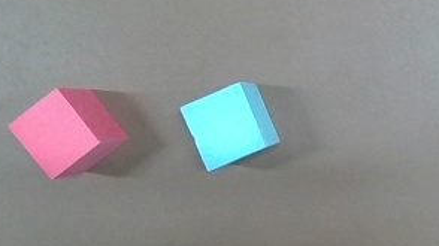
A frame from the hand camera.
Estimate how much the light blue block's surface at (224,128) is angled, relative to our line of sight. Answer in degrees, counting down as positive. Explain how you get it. Normal (right, down, forward): (-0.31, 0.05, -0.95)
Result: 4
